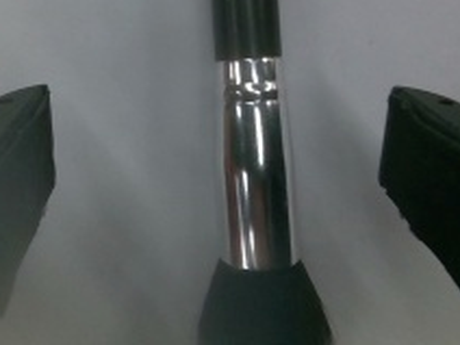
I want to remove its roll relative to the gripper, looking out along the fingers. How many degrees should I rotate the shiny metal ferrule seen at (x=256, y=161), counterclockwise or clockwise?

turn it 5 degrees clockwise

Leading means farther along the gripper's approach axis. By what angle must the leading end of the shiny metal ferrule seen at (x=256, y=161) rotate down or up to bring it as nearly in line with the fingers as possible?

turn it 72 degrees down

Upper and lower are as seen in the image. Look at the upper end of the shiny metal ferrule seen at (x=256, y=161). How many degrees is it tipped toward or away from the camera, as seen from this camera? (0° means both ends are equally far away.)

10 degrees toward the camera

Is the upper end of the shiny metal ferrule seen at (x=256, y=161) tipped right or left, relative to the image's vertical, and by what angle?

4 degrees left

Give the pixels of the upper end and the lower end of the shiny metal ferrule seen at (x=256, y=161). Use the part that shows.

(x=249, y=59) and (x=263, y=270)

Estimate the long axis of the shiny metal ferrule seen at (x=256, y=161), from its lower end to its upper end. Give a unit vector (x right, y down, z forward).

x=-0.06, y=-0.98, z=-0.19

